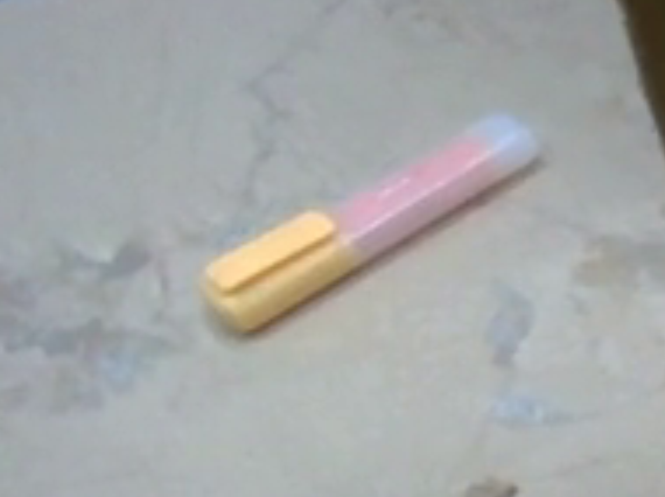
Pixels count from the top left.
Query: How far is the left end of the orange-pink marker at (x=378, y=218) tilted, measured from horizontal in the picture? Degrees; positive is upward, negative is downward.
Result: -28
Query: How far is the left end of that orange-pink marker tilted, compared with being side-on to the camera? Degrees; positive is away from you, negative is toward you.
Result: -15
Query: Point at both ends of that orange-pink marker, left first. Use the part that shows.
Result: (x=212, y=306) and (x=533, y=136)
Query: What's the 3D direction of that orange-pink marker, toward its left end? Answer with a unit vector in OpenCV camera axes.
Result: (-0.82, 0.53, -0.22)
